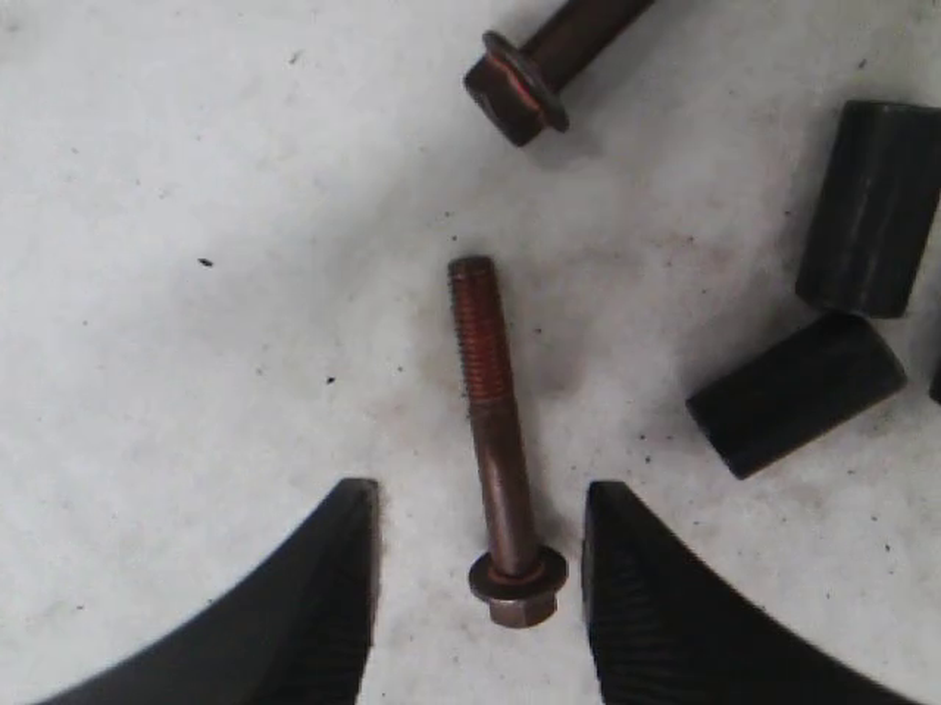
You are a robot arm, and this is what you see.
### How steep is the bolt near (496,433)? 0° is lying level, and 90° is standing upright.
3 degrees.

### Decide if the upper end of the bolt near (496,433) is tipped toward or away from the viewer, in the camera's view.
Toward the viewer.

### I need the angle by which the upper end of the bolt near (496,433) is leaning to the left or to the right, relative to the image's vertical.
9 degrees to the left.

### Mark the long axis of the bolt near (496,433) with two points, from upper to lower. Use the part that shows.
(469,257) and (526,627)

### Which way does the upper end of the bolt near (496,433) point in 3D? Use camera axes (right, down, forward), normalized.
[-0.15, -0.95, -0.28]

